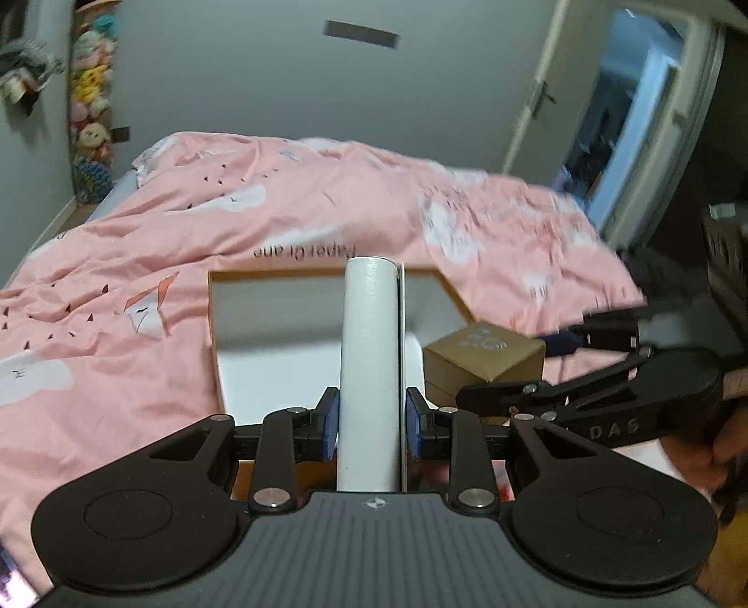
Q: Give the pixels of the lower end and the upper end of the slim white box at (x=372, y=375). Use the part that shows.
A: (x=370, y=492) and (x=374, y=256)
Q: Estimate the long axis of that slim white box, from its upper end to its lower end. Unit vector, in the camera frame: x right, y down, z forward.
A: [-0.02, 0.84, -0.54]
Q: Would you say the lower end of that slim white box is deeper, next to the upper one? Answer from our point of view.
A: Nope.
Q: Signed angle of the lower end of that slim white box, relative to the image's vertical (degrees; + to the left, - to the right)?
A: 1
